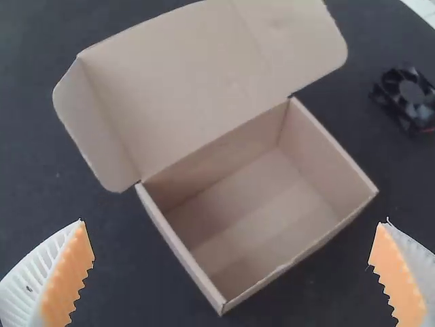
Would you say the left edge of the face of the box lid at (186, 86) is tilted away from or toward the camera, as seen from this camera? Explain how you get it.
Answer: Normal (right, down, forward): x=0.32, y=-0.01, z=-0.95
Result: toward the camera
